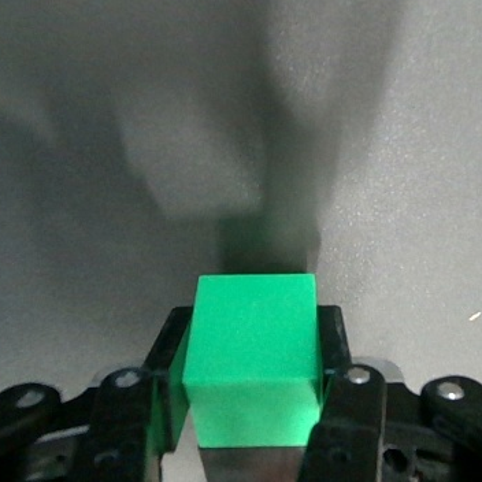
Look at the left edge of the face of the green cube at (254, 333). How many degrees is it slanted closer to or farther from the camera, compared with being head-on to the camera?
5° farther from the camera.
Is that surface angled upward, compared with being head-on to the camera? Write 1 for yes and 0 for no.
1
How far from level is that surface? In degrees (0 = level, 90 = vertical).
87°.
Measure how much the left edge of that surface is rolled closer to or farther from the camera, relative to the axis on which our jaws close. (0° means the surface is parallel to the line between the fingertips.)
1° farther from the camera.
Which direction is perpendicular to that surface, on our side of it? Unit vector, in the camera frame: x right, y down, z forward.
(-0.09, -0.71, -0.69)
